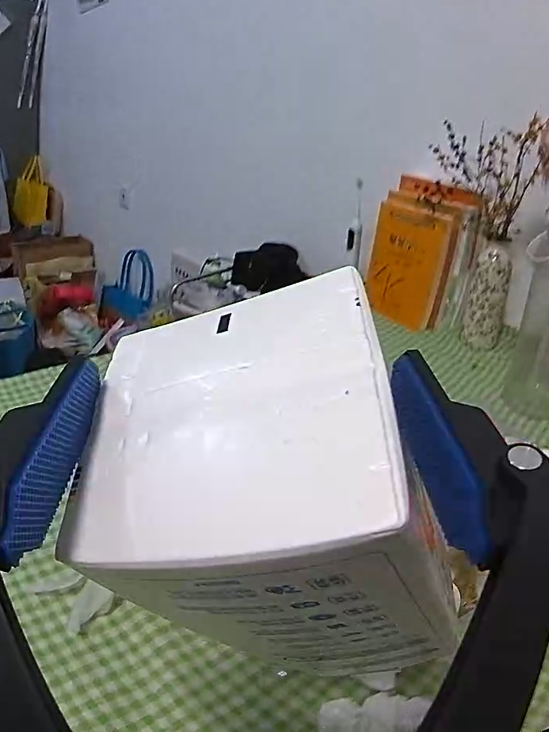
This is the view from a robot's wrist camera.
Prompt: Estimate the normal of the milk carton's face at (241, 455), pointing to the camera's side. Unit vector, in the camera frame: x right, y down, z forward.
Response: x=-0.34, y=-0.66, z=-0.67

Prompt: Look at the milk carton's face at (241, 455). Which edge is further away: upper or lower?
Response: the upper edge

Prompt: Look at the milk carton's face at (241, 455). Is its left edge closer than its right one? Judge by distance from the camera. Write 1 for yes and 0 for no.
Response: 0

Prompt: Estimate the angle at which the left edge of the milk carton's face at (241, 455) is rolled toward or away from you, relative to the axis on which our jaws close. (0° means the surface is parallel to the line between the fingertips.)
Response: 23° away from me

